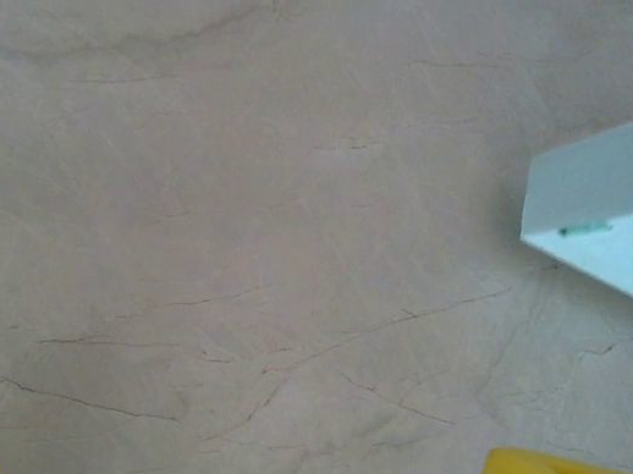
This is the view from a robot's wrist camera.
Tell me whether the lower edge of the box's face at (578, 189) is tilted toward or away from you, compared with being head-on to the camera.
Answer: toward
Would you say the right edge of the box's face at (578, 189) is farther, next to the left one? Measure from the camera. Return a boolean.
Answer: false
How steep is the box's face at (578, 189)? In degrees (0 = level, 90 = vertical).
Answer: 85°
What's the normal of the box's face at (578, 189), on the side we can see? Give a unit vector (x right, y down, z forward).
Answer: x=-0.90, y=-0.29, z=-0.32
